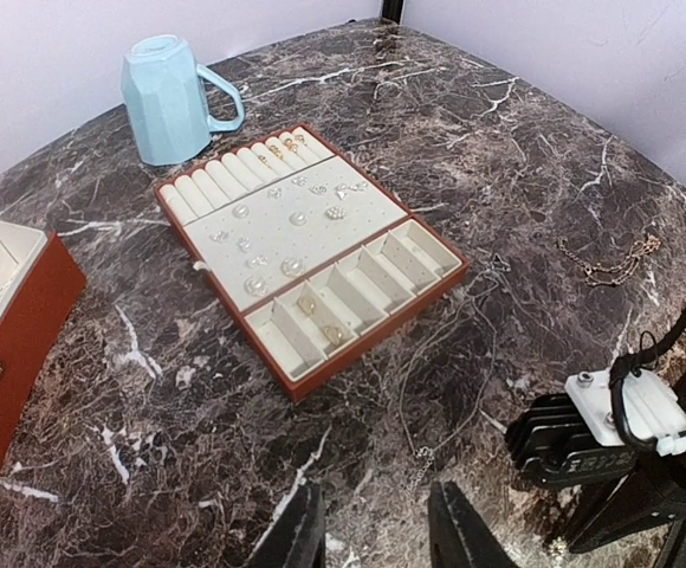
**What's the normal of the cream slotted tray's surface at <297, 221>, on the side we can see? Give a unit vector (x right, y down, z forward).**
(0.08, -0.57, -0.82)

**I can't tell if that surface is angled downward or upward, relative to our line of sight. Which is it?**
up

